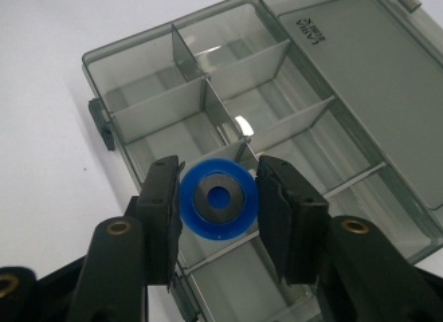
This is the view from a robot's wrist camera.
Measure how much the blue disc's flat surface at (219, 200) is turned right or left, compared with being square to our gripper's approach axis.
4 degrees left
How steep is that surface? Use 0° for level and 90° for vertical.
11 degrees
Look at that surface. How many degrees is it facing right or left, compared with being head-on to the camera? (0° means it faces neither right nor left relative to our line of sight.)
2 degrees right
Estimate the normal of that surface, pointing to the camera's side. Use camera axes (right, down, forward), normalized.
(0.04, -0.17, -0.99)
